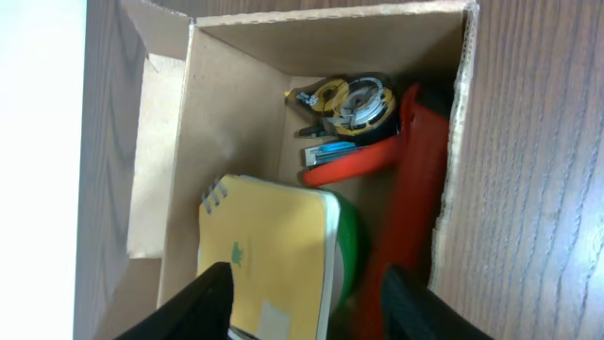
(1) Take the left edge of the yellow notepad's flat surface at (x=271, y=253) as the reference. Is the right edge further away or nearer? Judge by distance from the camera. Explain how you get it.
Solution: Normal (right, down, forward): [-0.54, 0.08, -0.84]
Result: Nearer
